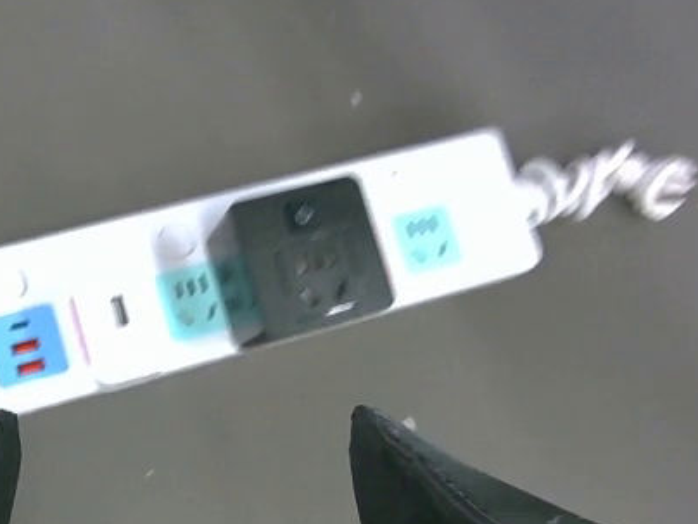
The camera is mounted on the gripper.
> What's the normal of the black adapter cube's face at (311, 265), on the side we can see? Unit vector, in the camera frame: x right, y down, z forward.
x=0.36, y=-0.19, z=-0.91
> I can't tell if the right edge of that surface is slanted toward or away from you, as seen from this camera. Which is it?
away
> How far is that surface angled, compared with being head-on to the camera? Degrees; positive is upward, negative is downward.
11
